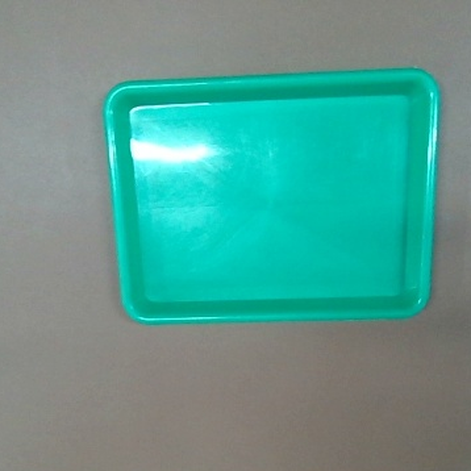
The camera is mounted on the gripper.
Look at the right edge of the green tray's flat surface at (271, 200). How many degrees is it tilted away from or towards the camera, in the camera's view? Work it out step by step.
Normal (right, down, forward): x=-0.06, y=0.11, z=-0.99
Result: 0°.
